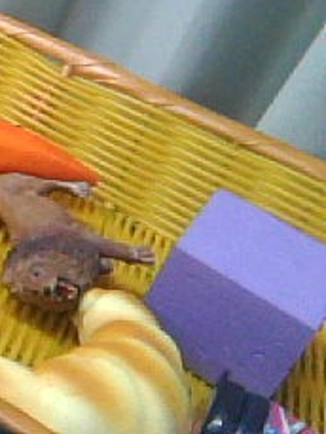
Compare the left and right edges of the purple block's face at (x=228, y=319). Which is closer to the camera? the right edge
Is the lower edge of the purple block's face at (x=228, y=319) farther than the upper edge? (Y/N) Y
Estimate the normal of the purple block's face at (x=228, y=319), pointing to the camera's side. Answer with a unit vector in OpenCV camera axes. (-0.33, 0.37, -0.87)
